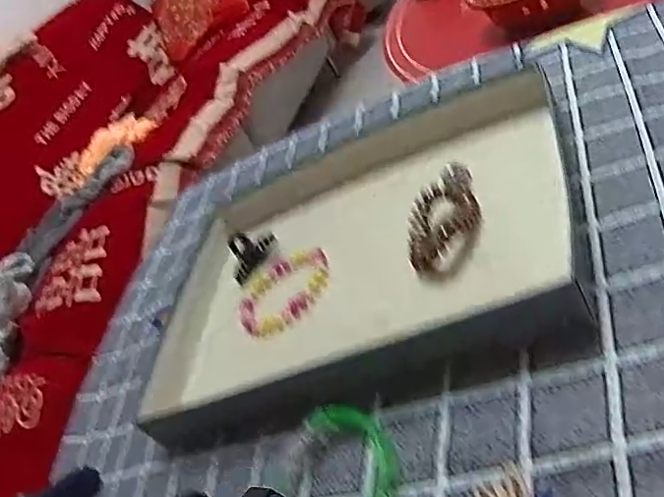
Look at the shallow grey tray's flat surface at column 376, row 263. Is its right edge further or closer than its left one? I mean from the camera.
Closer.
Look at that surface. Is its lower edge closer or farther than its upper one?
Closer.
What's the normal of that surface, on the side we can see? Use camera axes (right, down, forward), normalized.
[-0.56, -0.66, -0.51]
